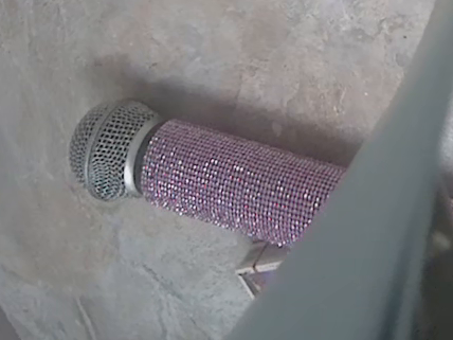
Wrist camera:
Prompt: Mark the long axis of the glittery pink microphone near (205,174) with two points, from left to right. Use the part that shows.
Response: (72,135) and (334,212)

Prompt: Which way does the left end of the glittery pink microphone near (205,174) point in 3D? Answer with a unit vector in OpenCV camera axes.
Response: [-0.83, -0.24, 0.51]

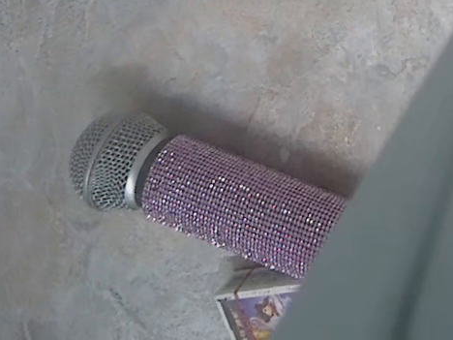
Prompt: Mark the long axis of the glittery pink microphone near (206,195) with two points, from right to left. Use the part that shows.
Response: (330,243) and (75,144)

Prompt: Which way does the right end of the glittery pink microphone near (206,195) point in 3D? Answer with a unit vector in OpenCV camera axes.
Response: [0.83, 0.33, -0.44]

